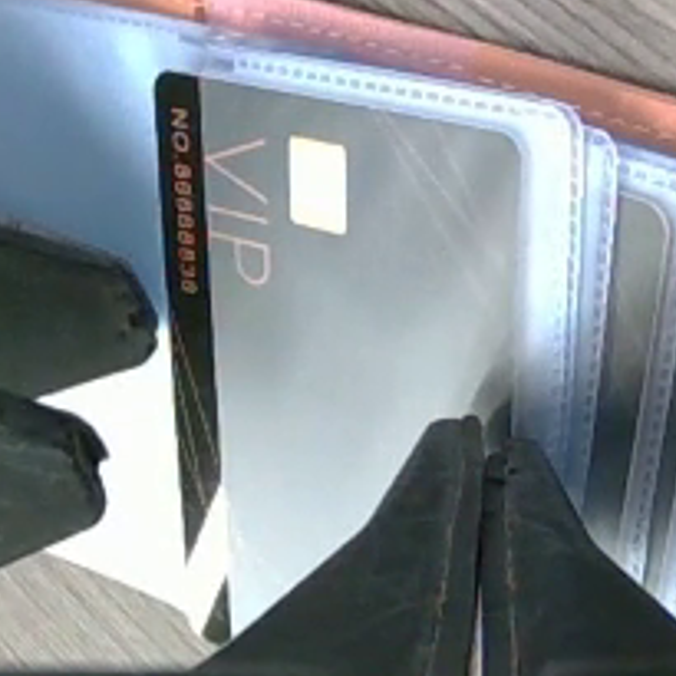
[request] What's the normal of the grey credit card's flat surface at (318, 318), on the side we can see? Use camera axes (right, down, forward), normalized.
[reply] [-0.61, 0.35, -0.71]
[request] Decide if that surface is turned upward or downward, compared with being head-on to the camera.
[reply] down
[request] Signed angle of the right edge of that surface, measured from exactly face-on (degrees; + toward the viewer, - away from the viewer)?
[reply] 41
